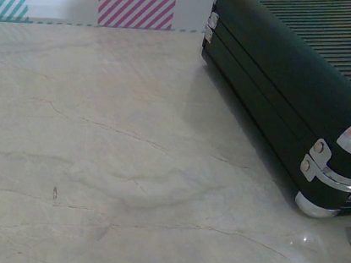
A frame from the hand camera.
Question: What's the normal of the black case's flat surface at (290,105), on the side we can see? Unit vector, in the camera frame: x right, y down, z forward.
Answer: (-0.94, -0.01, -0.34)

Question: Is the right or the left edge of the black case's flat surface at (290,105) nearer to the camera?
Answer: right

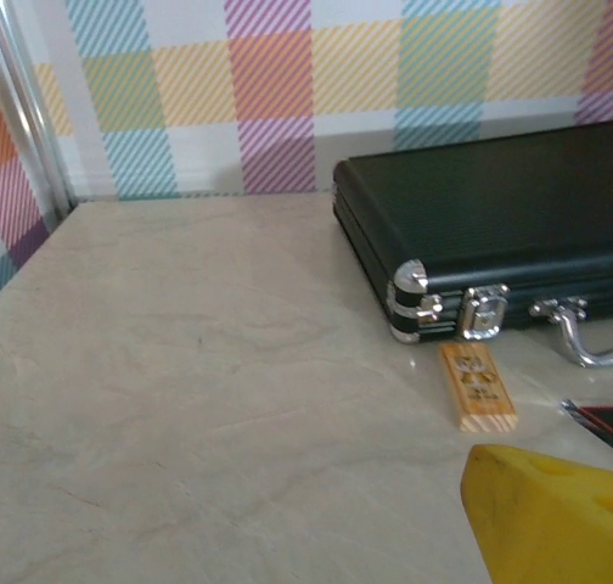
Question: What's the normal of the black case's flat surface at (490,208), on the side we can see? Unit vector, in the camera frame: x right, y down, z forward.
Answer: (-0.03, -0.79, -0.61)

